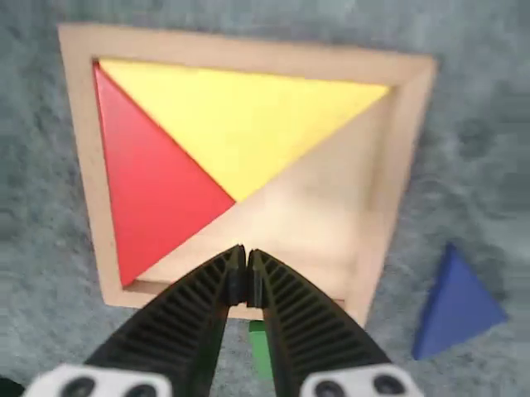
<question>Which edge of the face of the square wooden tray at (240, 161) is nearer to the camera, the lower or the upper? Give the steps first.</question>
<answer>Normal (right, down, forward): x=-0.02, y=0.49, z=-0.87
Result: Upper.</answer>
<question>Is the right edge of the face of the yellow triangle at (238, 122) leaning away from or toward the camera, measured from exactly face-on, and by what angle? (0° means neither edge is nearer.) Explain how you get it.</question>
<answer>Normal (right, down, forward): x=-0.05, y=0.47, z=-0.88
Result: Toward by 7 deg.</answer>
